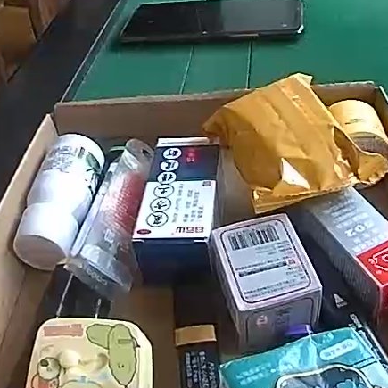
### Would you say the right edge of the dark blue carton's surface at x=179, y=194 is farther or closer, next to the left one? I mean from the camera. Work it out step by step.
Normal (right, down, forward): x=-0.13, y=-0.74, z=-0.66
Result: Closer.

